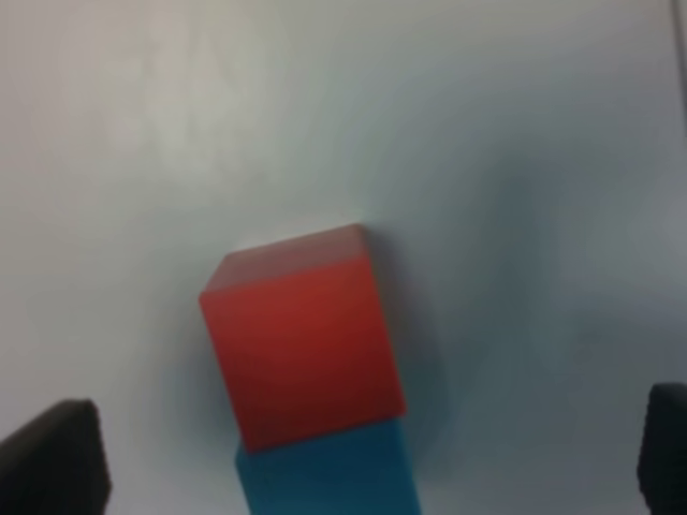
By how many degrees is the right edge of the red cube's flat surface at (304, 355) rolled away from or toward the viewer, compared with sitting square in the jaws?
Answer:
3 degrees away from the viewer
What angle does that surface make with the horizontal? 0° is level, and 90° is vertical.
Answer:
1 degree
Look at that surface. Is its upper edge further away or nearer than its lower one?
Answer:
nearer
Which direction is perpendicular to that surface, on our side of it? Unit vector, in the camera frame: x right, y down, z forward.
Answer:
[0.09, 0.19, -0.98]
